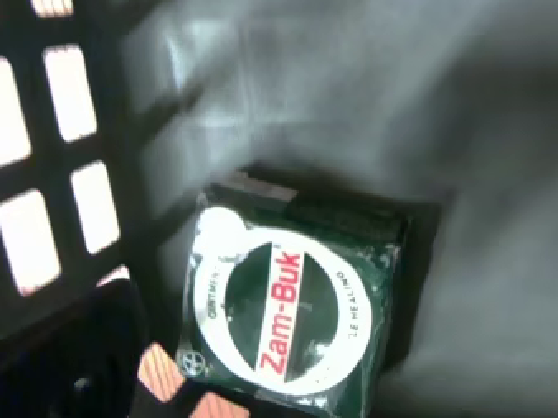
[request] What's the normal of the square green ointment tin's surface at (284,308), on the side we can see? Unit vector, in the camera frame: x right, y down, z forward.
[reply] (-0.34, 0.36, -0.87)
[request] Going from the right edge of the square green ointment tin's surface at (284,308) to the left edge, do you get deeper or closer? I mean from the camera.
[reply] deeper
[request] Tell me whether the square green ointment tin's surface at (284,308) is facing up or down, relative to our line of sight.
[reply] down
